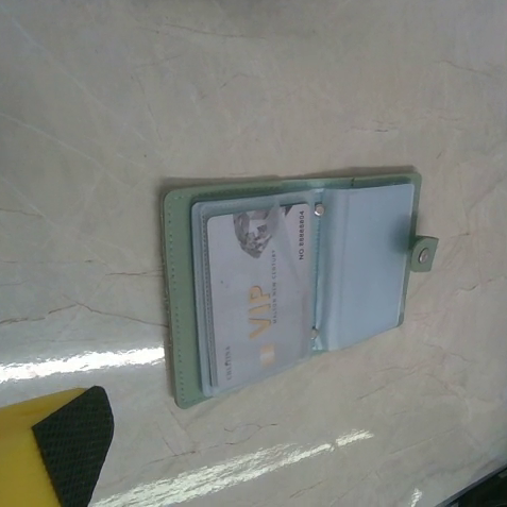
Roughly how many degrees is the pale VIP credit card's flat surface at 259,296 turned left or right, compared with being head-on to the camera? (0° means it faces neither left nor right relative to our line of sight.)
Right by 33 degrees

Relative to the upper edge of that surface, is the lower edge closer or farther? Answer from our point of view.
Farther

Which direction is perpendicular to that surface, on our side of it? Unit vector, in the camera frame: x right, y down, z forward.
[0.50, 0.25, -0.83]

